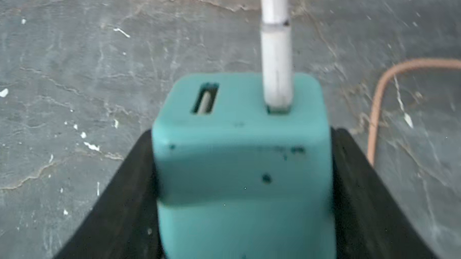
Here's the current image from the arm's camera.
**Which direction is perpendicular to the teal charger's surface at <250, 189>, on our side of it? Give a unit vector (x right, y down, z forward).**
x=-0.08, y=0.57, z=-0.81

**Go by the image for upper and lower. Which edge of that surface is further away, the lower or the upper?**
The lower edge

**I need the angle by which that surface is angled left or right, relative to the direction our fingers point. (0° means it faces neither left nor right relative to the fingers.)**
4 degrees left

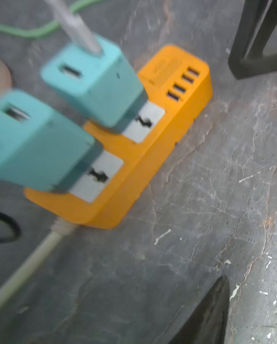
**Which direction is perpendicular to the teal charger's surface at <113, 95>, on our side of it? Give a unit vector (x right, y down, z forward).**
x=0.74, y=0.42, z=-0.52

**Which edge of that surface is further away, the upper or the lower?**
The lower edge

